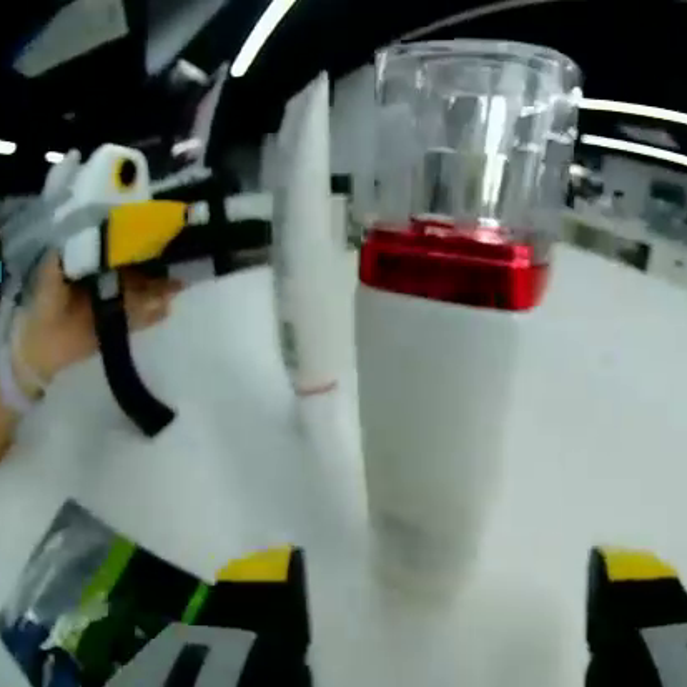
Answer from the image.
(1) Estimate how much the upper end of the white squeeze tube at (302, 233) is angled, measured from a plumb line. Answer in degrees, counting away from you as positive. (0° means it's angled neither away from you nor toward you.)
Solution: 2
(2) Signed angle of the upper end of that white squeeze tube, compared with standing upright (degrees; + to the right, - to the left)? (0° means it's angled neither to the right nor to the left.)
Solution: 2
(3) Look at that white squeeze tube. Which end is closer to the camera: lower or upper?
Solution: the upper end
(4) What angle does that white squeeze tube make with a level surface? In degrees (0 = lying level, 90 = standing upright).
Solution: 87°
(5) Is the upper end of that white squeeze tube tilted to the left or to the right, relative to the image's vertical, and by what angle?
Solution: to the right by 1°
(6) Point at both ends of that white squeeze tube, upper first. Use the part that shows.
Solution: (316, 74) and (311, 396)
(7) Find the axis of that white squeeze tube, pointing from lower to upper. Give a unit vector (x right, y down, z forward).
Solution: x=-0.03, y=-0.91, z=-0.42
